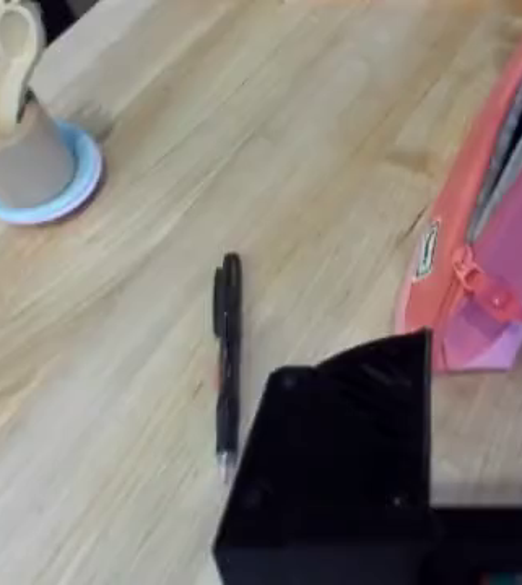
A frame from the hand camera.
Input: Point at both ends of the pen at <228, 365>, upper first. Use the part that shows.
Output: <228, 254> and <227, 481>
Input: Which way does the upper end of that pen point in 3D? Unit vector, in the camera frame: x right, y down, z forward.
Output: [-0.01, -0.91, 0.42]
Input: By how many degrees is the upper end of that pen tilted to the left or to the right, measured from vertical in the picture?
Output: 0 degrees
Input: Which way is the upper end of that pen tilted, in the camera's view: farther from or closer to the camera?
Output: farther
